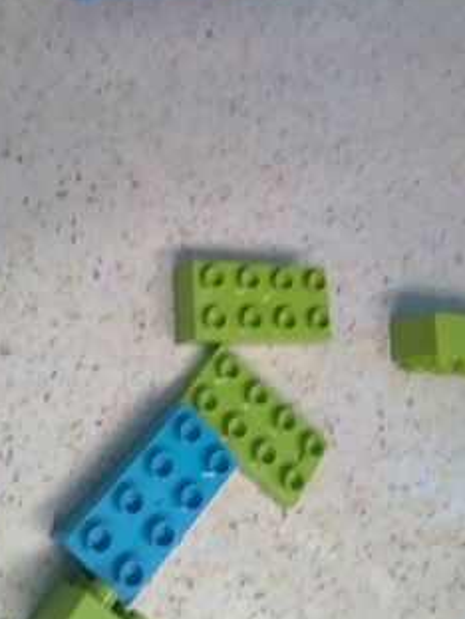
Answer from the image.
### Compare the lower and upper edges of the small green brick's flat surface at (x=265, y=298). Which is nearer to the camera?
Lower.

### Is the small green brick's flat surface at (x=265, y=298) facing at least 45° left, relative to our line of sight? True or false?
False.

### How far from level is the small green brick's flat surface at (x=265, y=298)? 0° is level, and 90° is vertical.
1°.

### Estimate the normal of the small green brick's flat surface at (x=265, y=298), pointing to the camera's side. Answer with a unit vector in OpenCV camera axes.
[0.45, -0.18, -0.88]

